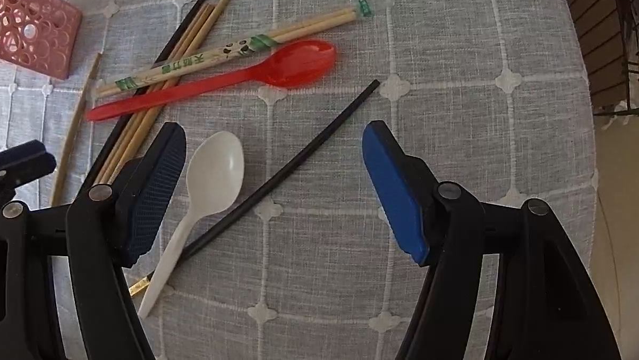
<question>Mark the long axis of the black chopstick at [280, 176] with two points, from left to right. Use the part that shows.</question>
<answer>[174, 262] and [377, 80]</answer>
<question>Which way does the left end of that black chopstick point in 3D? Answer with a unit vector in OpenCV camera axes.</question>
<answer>[-0.72, 0.68, 0.15]</answer>
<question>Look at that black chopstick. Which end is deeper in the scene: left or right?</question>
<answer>left</answer>
